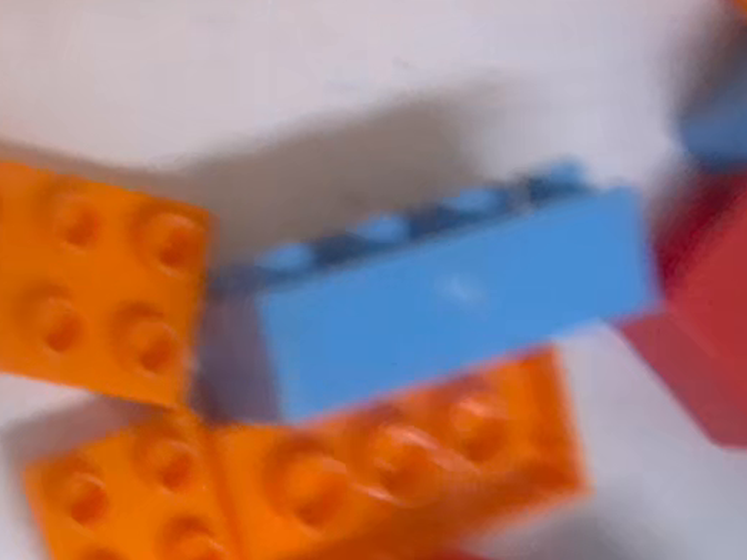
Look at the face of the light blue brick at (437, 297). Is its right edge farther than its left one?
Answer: yep
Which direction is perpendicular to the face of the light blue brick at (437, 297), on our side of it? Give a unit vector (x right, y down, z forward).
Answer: [0.49, -0.06, -0.87]
